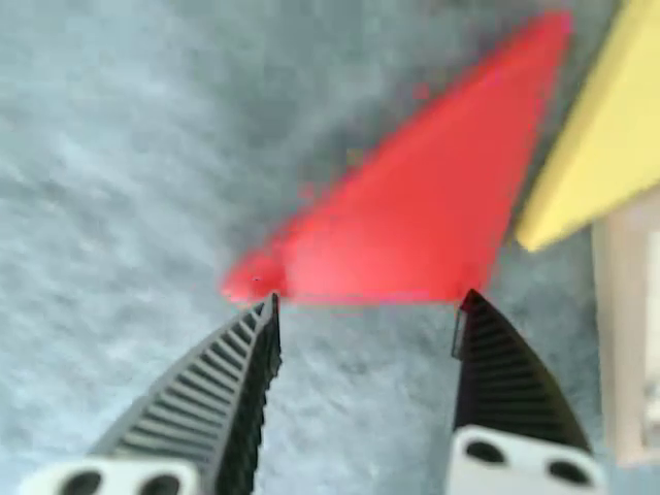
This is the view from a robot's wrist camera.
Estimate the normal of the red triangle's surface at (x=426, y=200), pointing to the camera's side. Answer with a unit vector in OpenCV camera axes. (0.02, 0.59, -0.81)
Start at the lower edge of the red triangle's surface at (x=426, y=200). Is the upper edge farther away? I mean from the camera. no
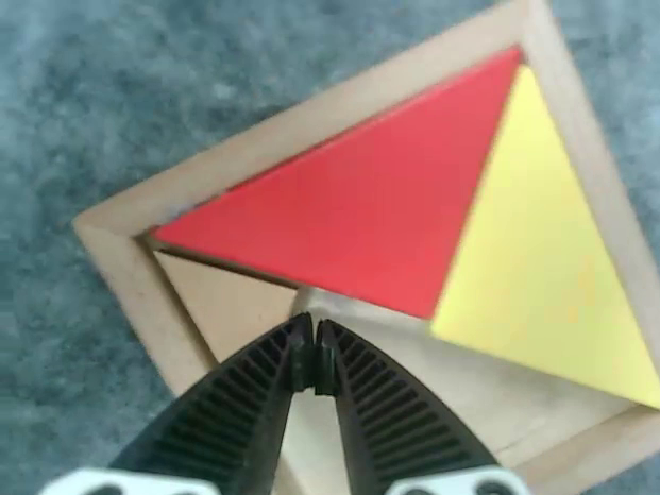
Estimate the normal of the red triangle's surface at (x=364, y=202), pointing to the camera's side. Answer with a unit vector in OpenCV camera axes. (0.07, 0.10, -0.99)
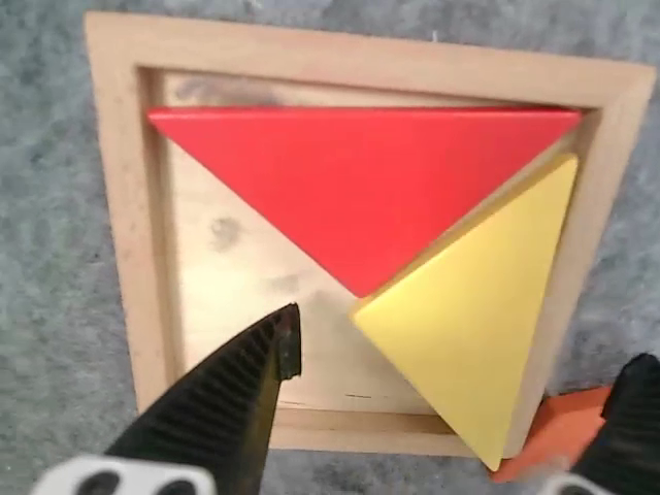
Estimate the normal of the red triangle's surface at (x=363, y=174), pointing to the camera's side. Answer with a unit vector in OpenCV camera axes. (0.03, 0.47, -0.88)
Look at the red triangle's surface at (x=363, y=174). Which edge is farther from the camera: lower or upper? the lower edge
